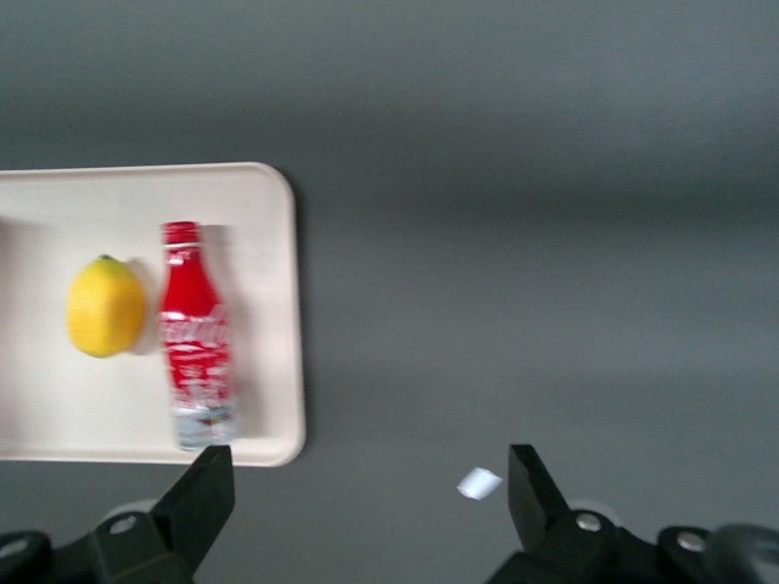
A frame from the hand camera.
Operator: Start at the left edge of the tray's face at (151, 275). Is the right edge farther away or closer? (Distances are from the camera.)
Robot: closer
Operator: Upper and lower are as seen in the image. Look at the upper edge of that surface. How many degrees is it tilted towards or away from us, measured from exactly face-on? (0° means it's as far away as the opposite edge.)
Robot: towards by 4°
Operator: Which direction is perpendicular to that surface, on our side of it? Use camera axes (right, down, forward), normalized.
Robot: x=-0.07, y=0.10, z=-0.99
